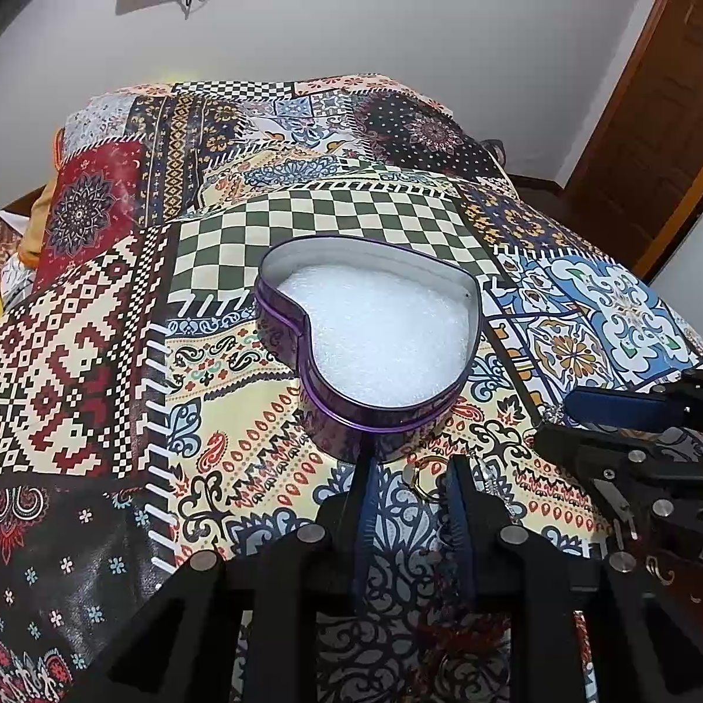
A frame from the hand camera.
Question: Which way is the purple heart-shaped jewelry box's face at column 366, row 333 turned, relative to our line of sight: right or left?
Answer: right

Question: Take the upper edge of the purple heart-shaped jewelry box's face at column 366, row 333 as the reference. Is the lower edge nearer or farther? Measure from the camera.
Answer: nearer

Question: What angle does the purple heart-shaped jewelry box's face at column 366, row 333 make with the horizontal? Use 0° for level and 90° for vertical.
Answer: 6 deg

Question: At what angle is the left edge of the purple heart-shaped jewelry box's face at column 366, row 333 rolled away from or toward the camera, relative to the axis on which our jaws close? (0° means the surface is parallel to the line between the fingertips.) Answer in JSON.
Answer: {"direction": "toward", "degrees": 17}

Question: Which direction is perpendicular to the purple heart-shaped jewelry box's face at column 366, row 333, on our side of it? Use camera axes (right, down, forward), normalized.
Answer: [0.17, -0.67, -0.72]

